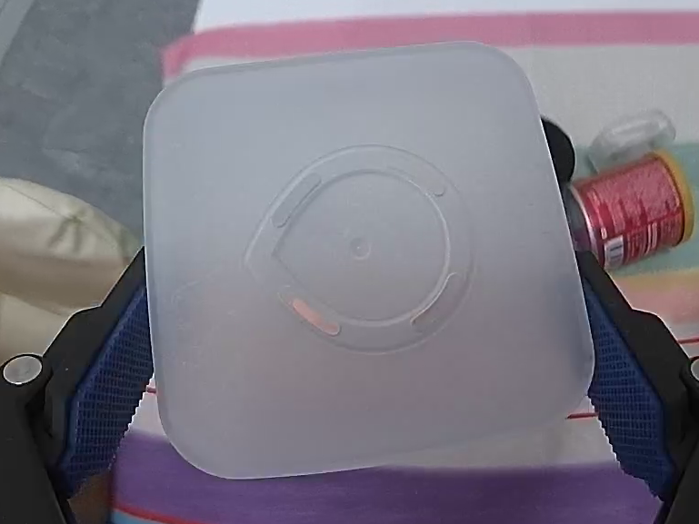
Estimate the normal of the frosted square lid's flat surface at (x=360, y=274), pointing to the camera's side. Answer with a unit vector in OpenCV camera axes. x=0.00, y=-0.09, z=-1.00
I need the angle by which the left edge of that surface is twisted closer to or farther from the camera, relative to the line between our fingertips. 1 degree closer
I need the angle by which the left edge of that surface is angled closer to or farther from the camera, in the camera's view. 1 degree closer
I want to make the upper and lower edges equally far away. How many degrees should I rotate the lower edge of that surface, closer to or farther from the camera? turn it 4 degrees farther from the camera
